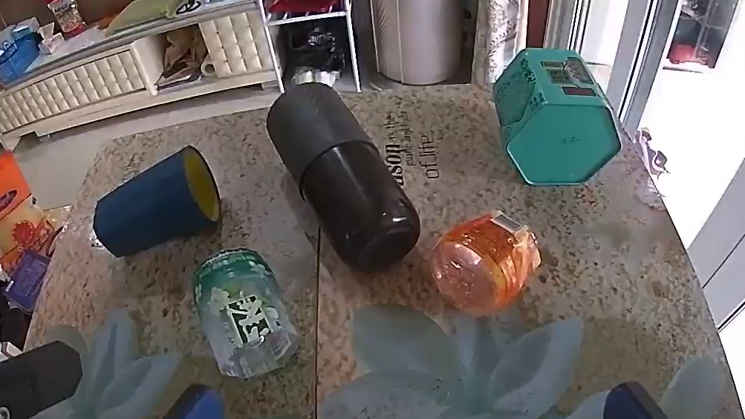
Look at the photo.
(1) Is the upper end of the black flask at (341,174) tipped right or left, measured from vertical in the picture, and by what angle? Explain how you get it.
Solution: Ends: upper (290,85); lower (393,263)
Result: 30 degrees left.
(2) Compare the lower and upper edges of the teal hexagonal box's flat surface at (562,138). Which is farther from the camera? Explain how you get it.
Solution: Normal (right, down, forward): [-0.01, 0.78, -0.63]
Result: The lower edge.
